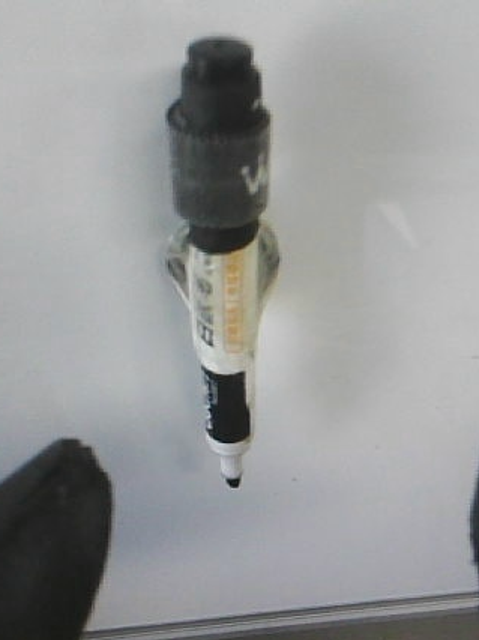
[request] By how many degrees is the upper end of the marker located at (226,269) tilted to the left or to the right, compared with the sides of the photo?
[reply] 1 degree left
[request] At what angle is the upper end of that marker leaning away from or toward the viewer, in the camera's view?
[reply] 42 degrees toward
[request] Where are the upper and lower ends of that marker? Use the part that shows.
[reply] (222,38) and (229,487)
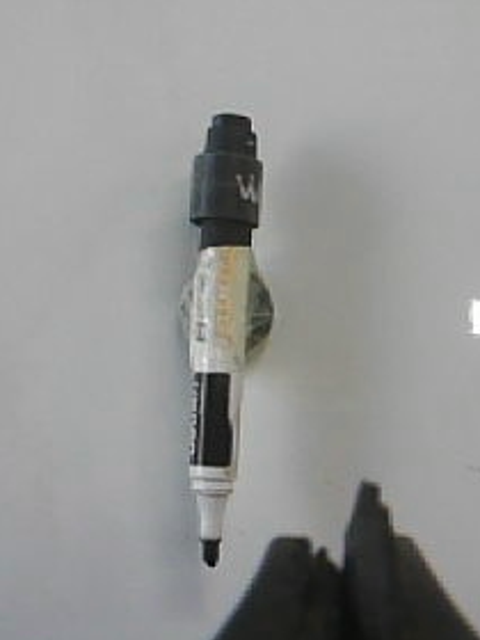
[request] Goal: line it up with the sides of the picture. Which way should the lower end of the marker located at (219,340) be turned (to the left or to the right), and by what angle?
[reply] Turn it 3 degrees right
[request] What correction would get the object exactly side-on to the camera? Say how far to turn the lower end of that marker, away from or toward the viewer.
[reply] Turn it 4 degrees away from the viewer
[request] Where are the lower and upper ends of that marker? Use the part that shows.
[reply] (208,565) and (229,114)
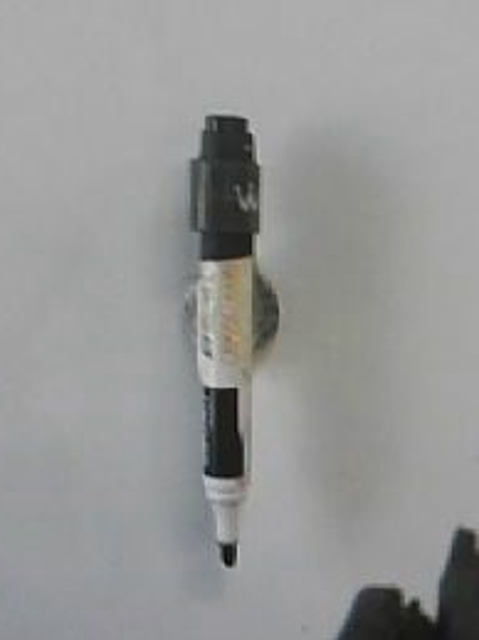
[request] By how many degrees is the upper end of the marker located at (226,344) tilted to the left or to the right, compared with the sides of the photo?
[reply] 0 degrees
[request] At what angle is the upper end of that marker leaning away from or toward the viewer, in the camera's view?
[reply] 9 degrees toward
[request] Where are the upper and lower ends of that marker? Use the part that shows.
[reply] (224,118) and (227,567)
